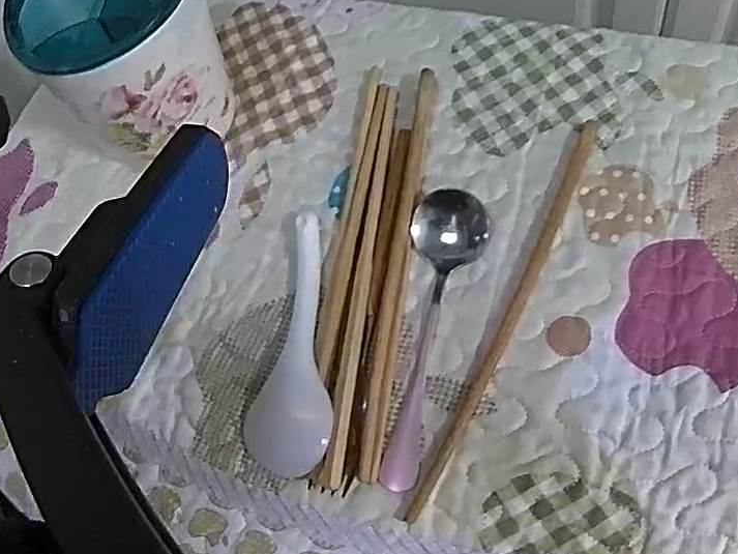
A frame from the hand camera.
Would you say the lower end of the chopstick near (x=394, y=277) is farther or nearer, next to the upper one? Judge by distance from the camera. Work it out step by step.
Ends: lower (x=366, y=481); upper (x=426, y=69)
Axis, upper to lower (right, down, forward): x=-0.16, y=0.94, z=-0.29
Result: nearer
